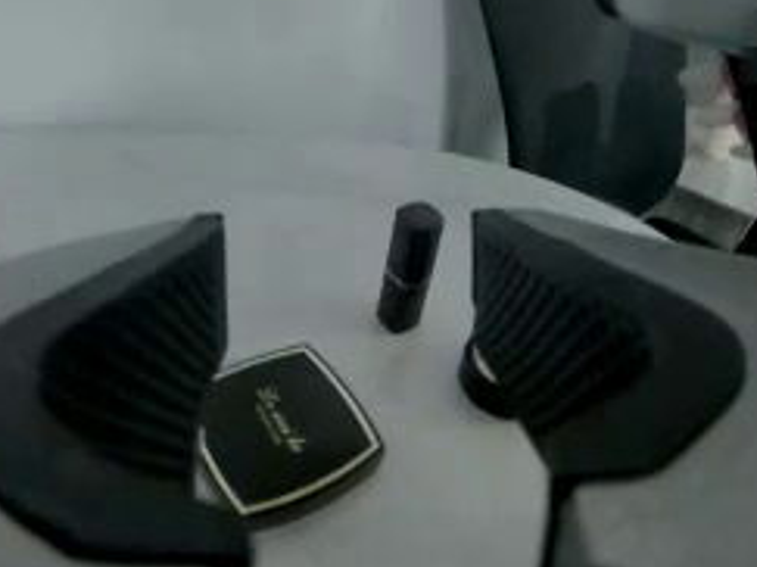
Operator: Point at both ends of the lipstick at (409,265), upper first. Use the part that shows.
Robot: (424,201) and (393,332)
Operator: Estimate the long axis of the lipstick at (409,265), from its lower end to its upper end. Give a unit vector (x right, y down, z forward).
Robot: [0.15, -0.71, -0.68]
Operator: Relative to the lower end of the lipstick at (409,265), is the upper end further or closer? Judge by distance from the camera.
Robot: Closer.
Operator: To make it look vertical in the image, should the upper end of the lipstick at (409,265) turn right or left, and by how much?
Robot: Turn it 13 degrees left.
